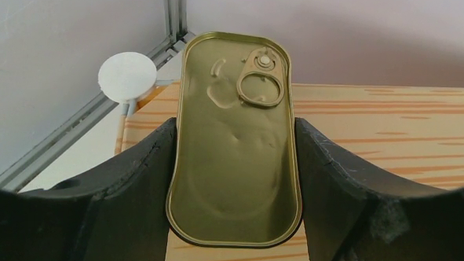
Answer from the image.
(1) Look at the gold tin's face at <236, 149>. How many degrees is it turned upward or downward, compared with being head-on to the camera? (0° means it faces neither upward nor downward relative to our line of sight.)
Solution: Upward by 18°
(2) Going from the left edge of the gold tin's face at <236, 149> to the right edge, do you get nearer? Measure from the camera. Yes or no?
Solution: No
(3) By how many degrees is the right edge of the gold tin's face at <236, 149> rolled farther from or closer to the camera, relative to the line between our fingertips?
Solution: Farther from the camera by 10°
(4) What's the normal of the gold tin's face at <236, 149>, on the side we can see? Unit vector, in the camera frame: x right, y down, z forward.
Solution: x=0.14, y=-0.37, z=-0.92
